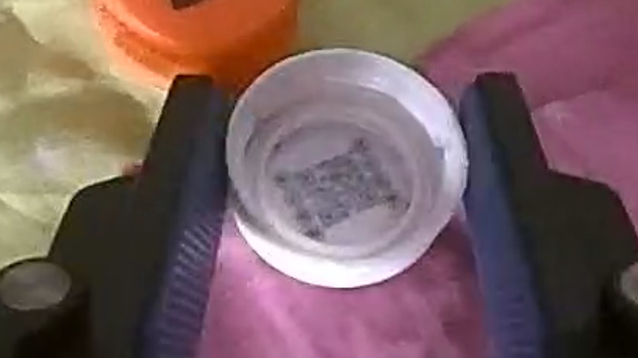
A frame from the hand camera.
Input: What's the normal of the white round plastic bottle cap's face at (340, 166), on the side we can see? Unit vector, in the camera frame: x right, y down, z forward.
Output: (0.04, -0.03, -1.00)
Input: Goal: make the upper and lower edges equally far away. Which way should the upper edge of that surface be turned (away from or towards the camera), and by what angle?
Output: turn it 3° towards the camera
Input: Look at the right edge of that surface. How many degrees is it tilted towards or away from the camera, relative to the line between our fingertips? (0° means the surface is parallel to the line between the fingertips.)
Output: 3° away
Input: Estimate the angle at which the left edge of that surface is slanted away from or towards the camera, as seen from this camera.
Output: 3° towards
